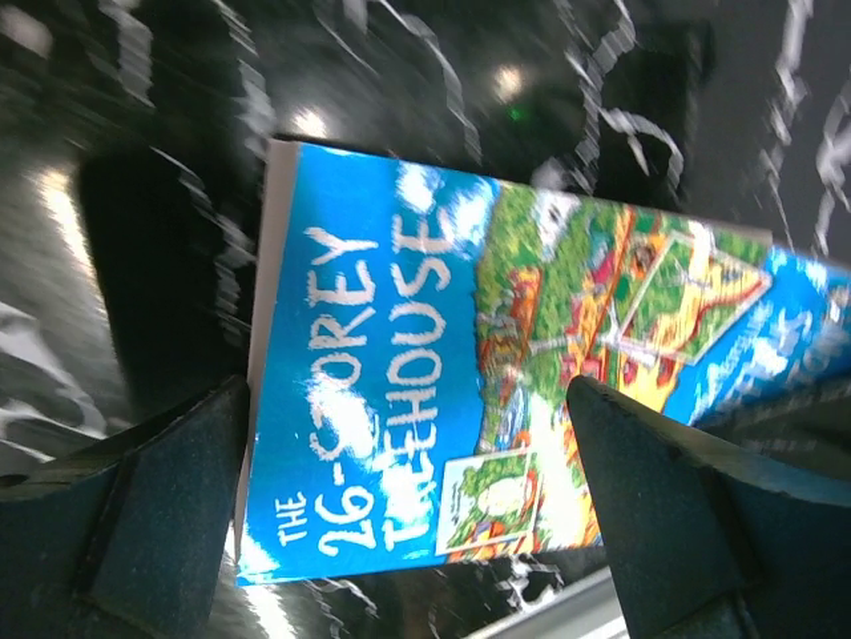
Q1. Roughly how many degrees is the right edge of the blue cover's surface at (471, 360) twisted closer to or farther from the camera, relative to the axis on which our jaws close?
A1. Farther by 20 degrees

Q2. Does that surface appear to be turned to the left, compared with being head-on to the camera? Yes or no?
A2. No

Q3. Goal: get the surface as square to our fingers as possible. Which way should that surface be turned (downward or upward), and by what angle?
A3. Turn it down by 29 degrees

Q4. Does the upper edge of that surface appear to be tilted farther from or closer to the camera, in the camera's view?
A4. Closer

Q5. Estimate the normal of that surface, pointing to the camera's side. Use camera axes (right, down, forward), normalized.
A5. x=0.34, y=0.33, z=-0.88

